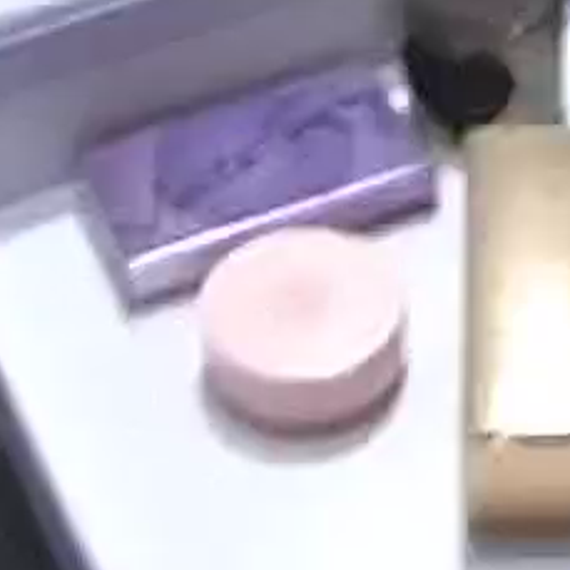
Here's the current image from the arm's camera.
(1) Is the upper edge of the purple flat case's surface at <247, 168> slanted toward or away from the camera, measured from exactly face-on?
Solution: away
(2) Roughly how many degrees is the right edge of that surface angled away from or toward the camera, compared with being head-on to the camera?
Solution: toward by 7 deg
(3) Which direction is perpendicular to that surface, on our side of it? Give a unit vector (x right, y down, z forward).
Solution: x=-0.07, y=-0.67, z=-0.74
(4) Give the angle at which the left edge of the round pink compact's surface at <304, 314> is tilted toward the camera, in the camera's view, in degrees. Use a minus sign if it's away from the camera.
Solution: -6
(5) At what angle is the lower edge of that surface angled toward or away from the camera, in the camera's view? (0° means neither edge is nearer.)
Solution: toward by 40 deg
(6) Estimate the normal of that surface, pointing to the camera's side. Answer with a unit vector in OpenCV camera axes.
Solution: x=-0.09, y=-0.65, z=-0.75
